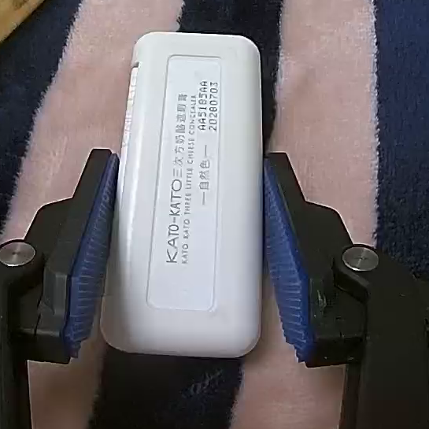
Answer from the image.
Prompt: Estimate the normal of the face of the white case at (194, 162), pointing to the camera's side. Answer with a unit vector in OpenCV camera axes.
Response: [0.00, -0.27, -0.96]

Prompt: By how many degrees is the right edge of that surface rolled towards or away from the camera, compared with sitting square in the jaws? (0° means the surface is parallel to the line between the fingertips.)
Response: towards the camera by 4 degrees

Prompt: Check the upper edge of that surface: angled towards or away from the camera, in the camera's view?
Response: away from the camera

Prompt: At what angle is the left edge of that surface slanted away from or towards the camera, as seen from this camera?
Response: away from the camera by 2 degrees

